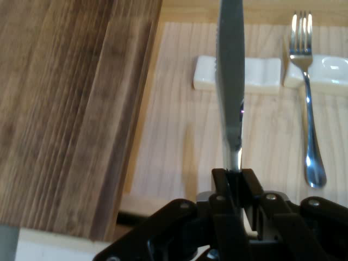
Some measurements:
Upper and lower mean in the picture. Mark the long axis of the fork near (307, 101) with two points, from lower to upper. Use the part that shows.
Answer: (316, 187) and (298, 12)
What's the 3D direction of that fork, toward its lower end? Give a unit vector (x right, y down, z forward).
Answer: [-0.02, 0.96, -0.28]
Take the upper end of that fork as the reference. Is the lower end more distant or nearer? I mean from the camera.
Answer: Nearer
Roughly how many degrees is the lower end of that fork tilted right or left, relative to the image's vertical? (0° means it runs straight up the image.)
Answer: 6 degrees right
